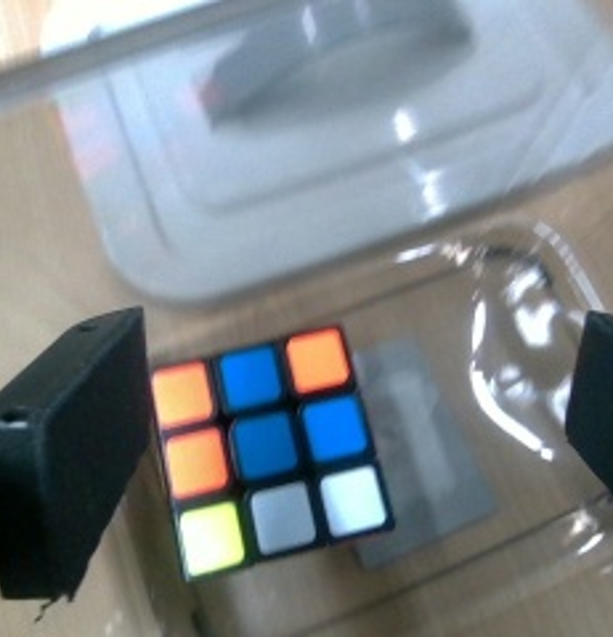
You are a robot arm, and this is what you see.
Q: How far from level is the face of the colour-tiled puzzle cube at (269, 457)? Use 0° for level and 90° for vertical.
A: 0°
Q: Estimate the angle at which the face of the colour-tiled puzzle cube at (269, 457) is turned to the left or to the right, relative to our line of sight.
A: 3° to the left
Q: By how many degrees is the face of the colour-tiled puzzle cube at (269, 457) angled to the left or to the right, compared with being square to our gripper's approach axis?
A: 1° to the left
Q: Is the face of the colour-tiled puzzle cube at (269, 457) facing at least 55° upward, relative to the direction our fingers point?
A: no
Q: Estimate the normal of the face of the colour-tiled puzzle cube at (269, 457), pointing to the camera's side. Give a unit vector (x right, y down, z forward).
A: [0.00, -0.29, -0.96]
